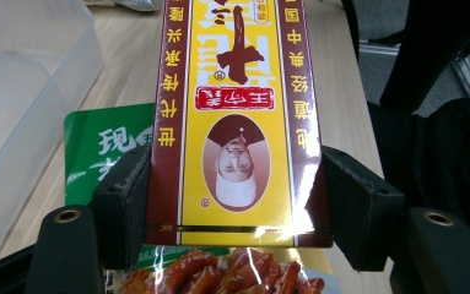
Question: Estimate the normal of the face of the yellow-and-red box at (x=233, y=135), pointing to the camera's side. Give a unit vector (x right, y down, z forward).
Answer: x=0.09, y=-0.28, z=-0.96

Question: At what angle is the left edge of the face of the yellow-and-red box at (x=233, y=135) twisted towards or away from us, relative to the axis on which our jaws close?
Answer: 0 deg

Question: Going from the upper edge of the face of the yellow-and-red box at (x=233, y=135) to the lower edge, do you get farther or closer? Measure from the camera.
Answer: Closer

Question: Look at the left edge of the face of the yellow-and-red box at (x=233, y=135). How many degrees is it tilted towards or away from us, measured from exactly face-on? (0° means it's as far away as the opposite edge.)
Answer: 5 deg towards us

